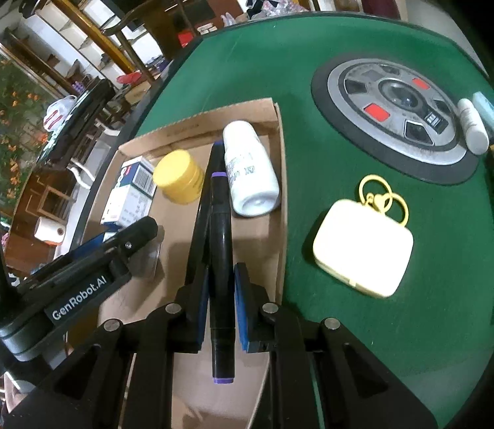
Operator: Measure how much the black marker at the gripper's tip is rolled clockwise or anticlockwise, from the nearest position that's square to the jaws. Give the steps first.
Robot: Ends: upper (219, 172); lower (224, 383)
Axis, lower to upper (right, down, forward): [-0.08, -0.90, 0.43]
Fingers: [-0.13, -0.24, 0.96]
Result: Anticlockwise by 2 degrees.
